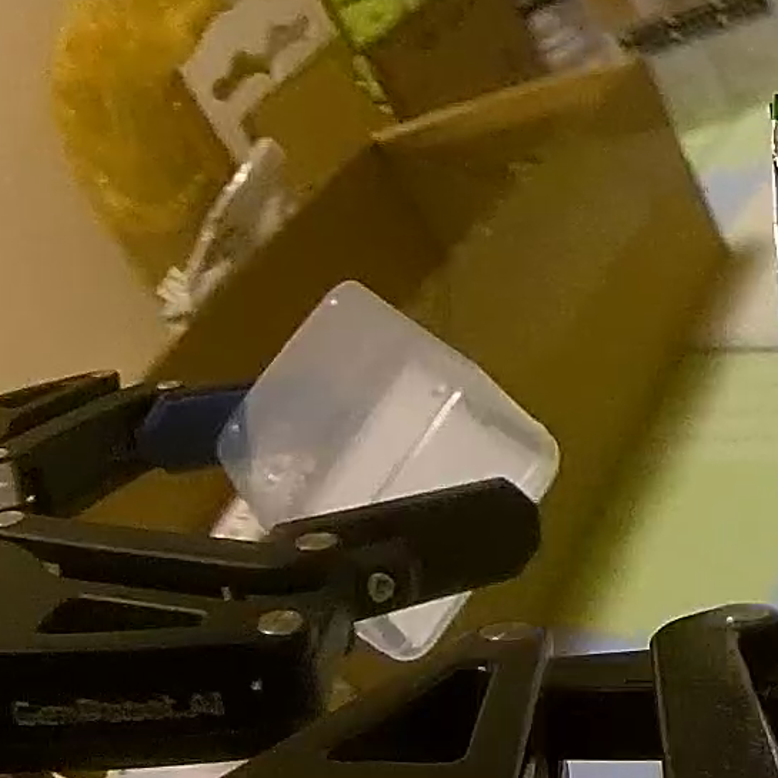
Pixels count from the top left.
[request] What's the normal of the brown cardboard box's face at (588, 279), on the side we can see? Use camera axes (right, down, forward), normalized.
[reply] [0.67, -0.07, -0.74]
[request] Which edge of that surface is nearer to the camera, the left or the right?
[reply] the left edge
